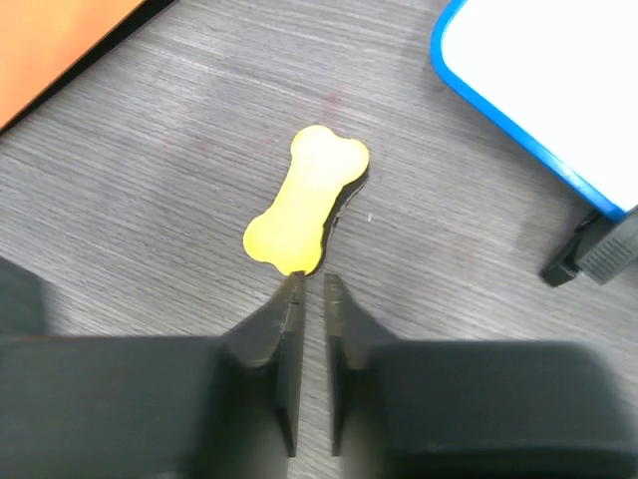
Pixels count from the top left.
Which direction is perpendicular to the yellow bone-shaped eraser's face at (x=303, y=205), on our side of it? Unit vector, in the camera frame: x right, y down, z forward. [-0.09, -0.20, -0.97]
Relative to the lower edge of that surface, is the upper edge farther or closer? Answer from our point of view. farther
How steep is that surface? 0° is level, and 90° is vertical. 1 degree
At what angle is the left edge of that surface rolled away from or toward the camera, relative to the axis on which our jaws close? away by 5 degrees
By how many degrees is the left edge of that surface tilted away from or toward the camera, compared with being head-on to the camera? away by 8 degrees
